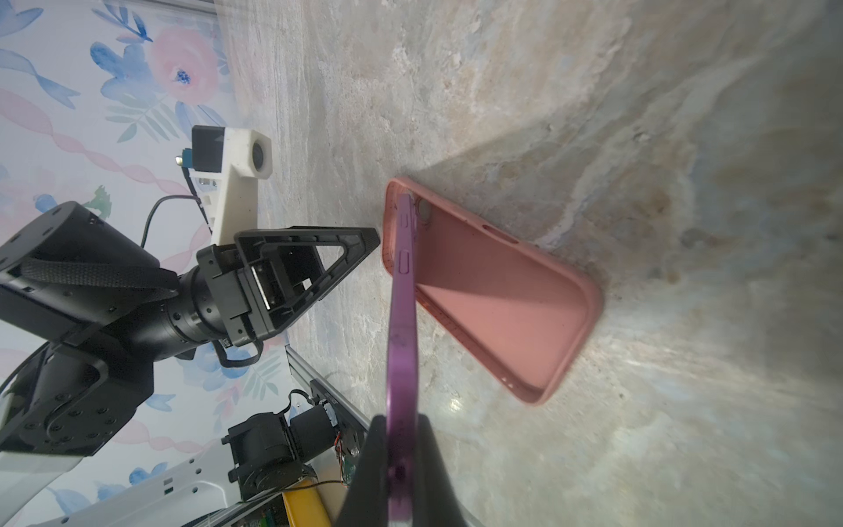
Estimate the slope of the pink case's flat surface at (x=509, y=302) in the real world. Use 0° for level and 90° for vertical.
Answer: 1°
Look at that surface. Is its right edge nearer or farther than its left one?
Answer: nearer
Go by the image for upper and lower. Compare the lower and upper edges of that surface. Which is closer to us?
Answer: upper
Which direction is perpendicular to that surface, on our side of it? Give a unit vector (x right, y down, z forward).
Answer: [-0.75, 0.21, -0.62]
